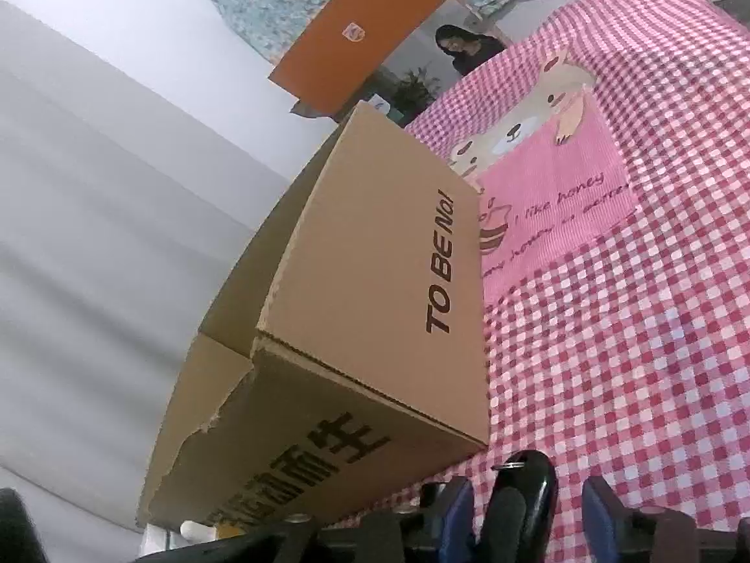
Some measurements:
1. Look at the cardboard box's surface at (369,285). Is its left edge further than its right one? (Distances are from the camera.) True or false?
False.
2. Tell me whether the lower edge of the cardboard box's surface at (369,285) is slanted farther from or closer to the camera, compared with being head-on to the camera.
Closer to the camera.
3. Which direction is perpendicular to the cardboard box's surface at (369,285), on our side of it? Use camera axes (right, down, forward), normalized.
(0.54, -0.58, -0.61)
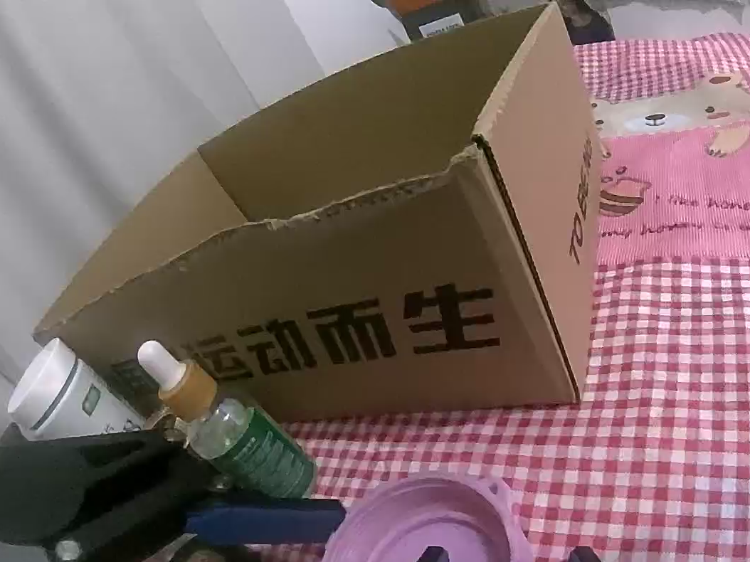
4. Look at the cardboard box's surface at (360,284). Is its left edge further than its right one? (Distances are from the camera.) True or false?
True.
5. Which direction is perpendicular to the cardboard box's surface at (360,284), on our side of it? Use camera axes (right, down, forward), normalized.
(-0.30, 0.67, -0.68)
